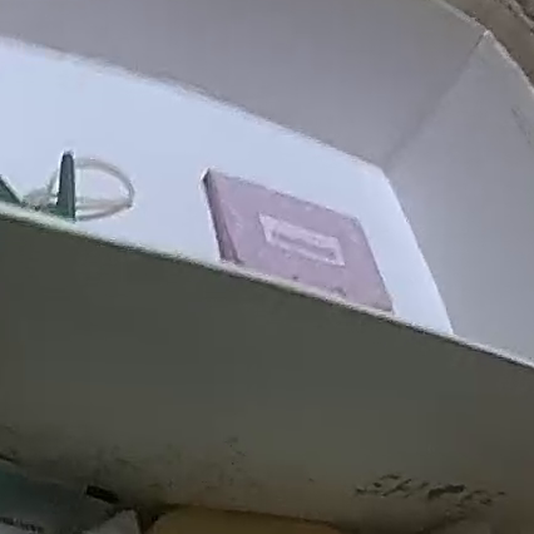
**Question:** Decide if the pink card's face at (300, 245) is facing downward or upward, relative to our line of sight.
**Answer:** Upward.

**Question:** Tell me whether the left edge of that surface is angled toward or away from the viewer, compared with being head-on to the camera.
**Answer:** Toward the viewer.

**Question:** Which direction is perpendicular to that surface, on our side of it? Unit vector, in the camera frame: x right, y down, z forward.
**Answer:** (0.55, -0.62, -0.57)

